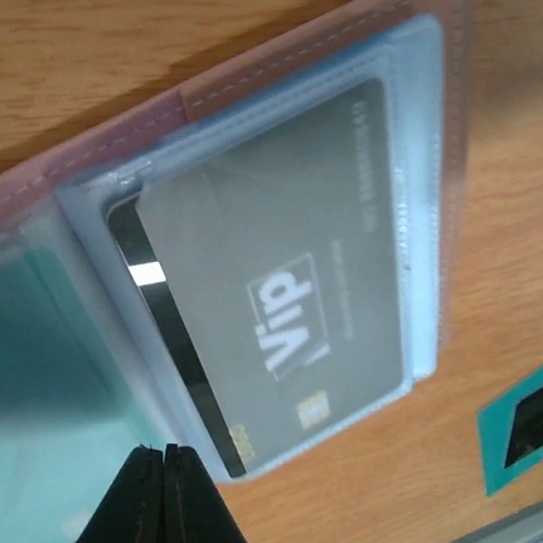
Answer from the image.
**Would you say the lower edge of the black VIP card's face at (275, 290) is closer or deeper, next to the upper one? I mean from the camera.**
deeper

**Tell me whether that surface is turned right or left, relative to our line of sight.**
right

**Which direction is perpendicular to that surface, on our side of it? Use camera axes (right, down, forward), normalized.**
(0.51, 0.46, -0.73)

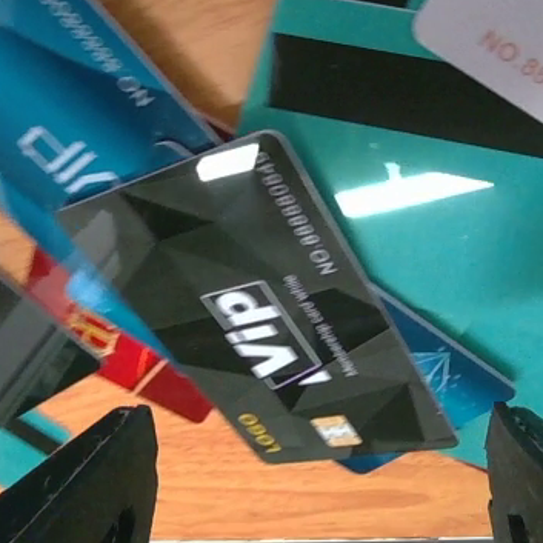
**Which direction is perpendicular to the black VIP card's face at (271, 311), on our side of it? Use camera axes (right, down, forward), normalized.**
(-0.27, 0.64, -0.72)

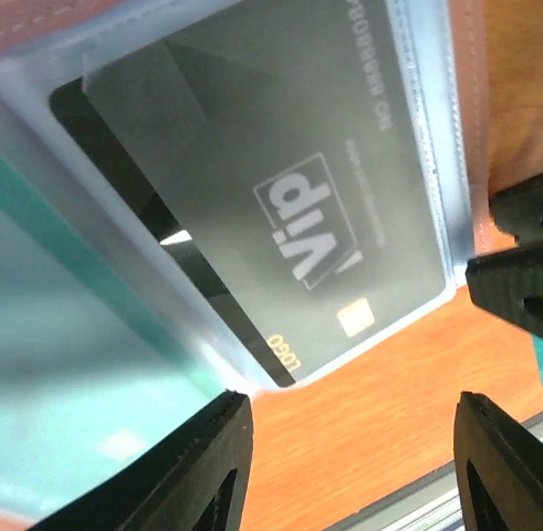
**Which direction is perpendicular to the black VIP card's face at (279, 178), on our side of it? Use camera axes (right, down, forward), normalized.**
(0.31, 0.55, -0.77)

